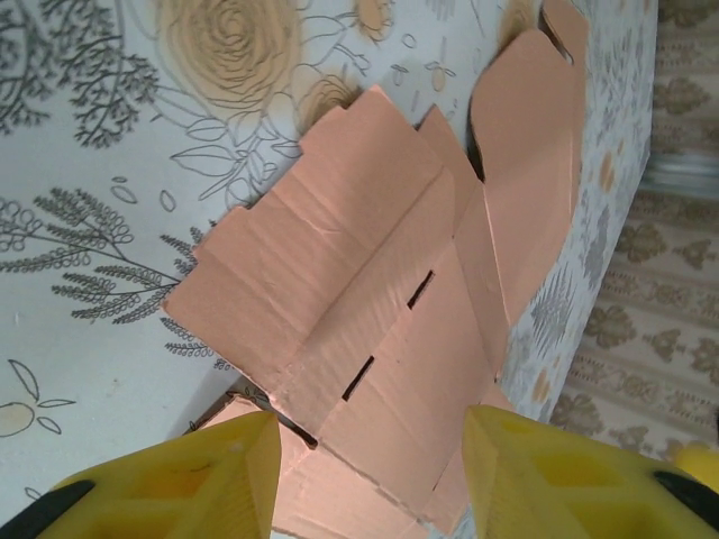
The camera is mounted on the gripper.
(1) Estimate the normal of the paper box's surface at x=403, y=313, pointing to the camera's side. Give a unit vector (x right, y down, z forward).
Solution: x=0.77, y=0.26, z=-0.58
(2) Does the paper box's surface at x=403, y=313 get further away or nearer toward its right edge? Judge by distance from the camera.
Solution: Further away.
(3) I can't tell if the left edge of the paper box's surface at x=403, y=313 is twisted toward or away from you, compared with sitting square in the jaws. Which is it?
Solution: Toward me.
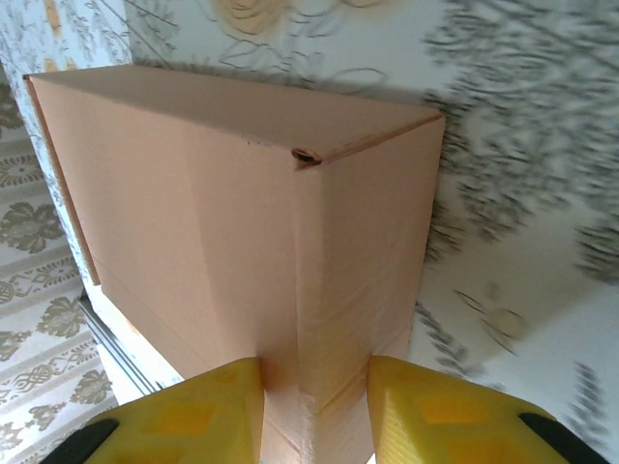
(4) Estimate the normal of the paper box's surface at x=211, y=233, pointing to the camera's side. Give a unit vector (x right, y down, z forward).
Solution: x=-0.69, y=0.34, z=-0.64
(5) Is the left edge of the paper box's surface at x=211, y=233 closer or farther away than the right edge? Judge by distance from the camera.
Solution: Farther away.
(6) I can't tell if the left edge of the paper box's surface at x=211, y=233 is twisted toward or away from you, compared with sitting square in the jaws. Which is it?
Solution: Away from me.
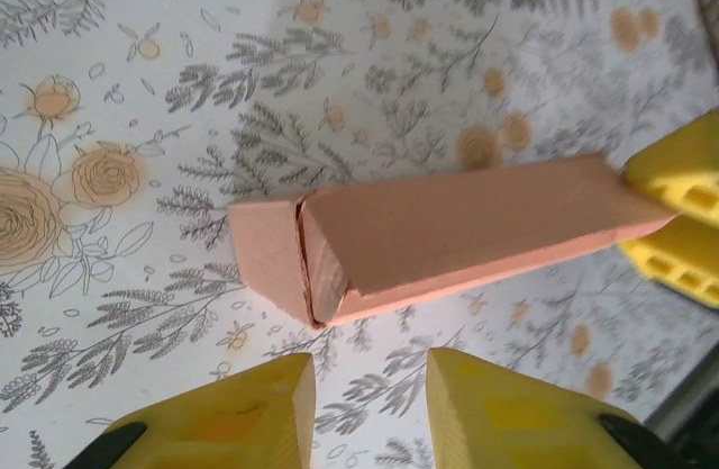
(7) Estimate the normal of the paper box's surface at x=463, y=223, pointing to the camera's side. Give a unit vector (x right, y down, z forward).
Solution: x=0.26, y=-0.62, z=-0.74
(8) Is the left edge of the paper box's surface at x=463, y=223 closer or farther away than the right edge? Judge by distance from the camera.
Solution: Closer.
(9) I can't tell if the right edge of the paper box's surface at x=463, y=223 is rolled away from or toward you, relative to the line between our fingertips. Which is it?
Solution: Away from me.
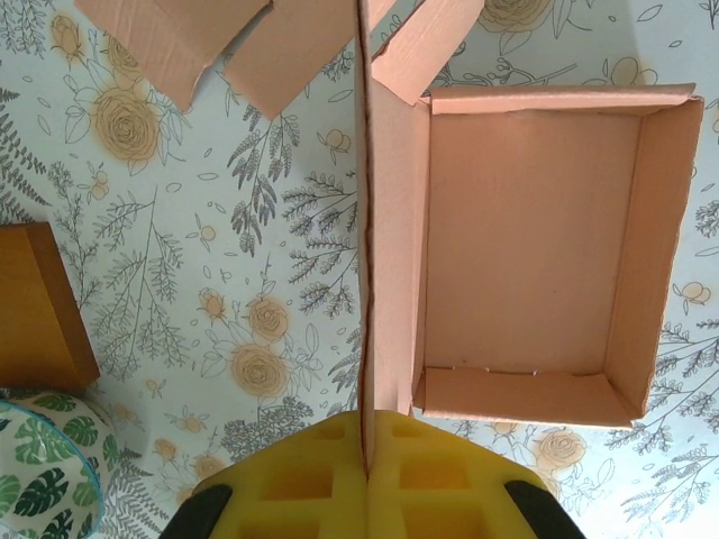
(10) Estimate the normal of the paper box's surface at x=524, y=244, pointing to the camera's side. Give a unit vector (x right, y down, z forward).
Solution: x=-0.21, y=0.26, z=-0.94
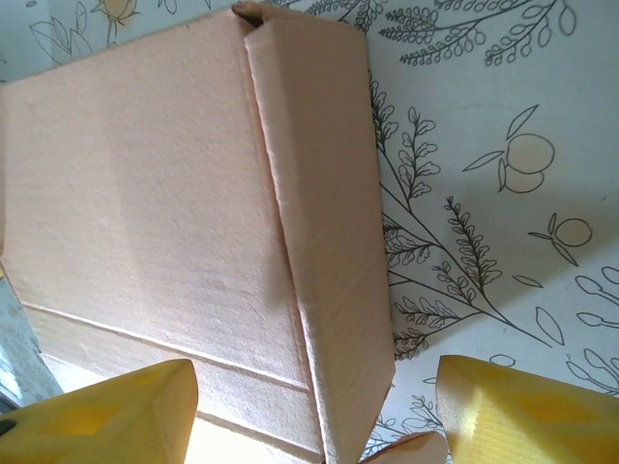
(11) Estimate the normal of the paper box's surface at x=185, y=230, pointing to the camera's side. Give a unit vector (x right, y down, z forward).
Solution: x=-0.51, y=0.33, z=-0.79
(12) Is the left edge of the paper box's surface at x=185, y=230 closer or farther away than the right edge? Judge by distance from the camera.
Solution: Farther away.
